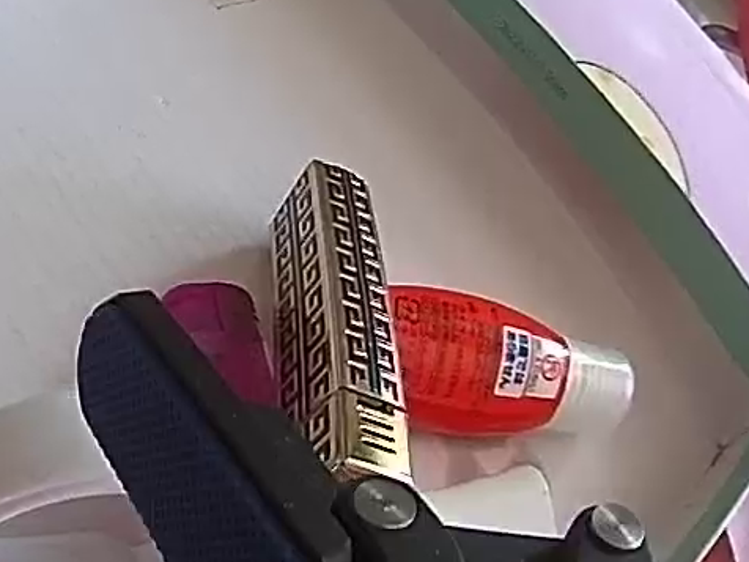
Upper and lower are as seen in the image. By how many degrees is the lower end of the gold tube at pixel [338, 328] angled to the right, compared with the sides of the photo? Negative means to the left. 10
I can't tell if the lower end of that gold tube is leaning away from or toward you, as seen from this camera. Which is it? Toward.
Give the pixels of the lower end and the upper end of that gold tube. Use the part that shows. [360, 495] and [304, 163]
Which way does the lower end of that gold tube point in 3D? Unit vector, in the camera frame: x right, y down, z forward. x=0.21, y=0.69, z=-0.70
